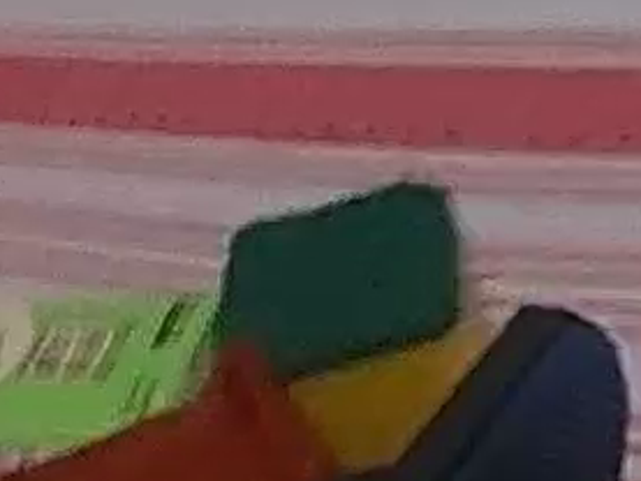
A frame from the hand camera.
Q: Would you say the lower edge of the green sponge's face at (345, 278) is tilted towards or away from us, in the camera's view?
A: towards us
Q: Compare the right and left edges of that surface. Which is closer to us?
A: the right edge
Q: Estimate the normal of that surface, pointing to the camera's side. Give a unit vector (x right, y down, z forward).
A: [-0.31, -0.82, -0.48]
